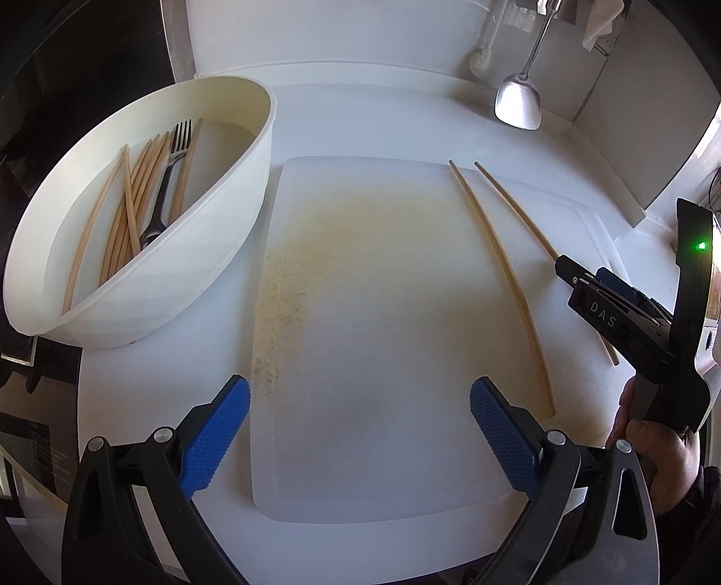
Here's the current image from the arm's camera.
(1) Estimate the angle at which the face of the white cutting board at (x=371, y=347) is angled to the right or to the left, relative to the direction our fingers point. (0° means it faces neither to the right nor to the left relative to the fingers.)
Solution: right by 6 degrees
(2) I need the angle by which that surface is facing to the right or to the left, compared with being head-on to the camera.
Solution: right by 8 degrees
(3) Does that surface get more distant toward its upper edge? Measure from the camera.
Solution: yes
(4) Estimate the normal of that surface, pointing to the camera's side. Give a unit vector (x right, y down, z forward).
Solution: (0.09, -0.45, -0.89)
